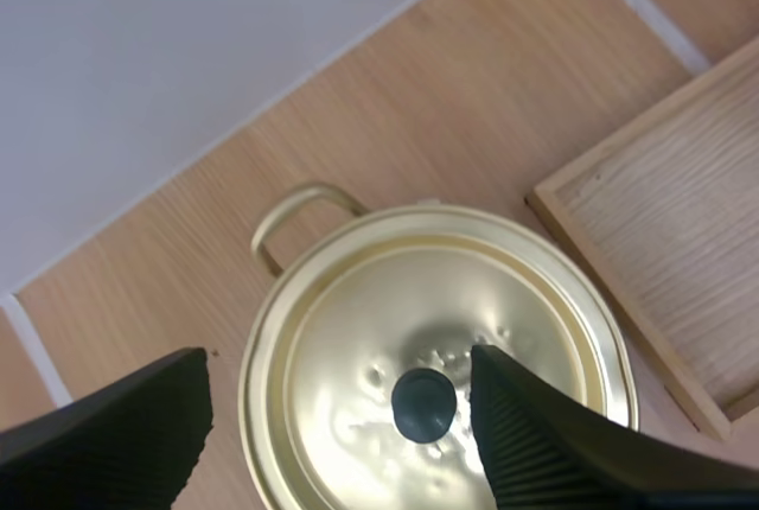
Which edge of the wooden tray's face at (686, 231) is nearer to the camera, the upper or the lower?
The lower edge
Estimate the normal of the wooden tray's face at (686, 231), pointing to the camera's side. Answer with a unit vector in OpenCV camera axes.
x=-0.15, y=-0.11, z=-0.98
